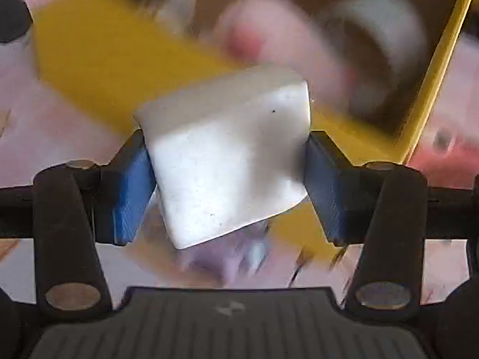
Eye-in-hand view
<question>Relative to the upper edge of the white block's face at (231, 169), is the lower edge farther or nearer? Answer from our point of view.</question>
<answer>farther</answer>
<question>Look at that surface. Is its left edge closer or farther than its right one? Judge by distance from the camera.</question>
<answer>closer</answer>
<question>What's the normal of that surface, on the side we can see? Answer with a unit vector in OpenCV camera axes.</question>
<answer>(0.31, 0.50, -0.81)</answer>
